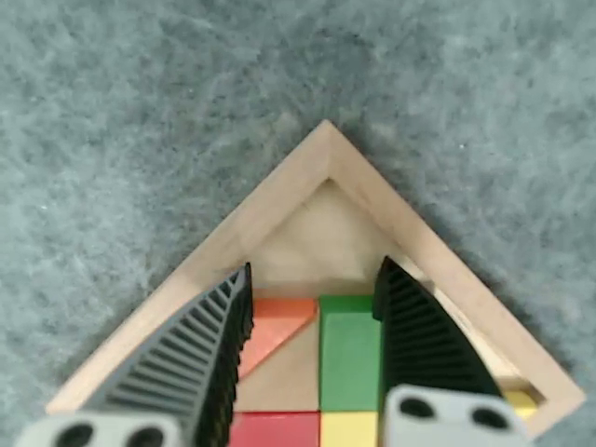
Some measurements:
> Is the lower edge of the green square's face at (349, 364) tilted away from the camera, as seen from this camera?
Yes
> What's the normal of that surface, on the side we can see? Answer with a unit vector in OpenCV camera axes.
x=-0.04, y=0.35, z=-0.93
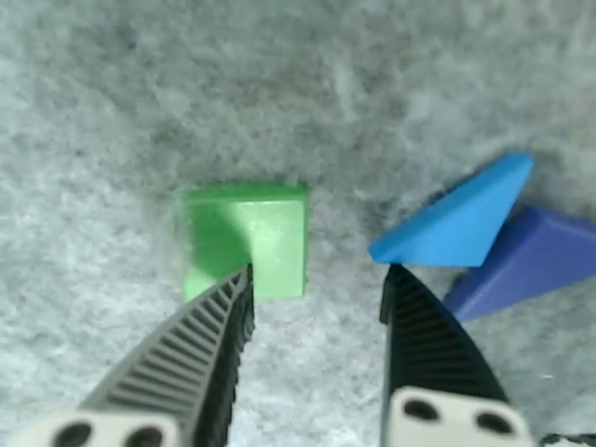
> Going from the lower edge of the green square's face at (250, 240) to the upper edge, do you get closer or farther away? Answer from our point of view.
Closer
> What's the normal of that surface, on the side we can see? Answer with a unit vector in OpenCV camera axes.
x=0.08, y=0.56, z=-0.82
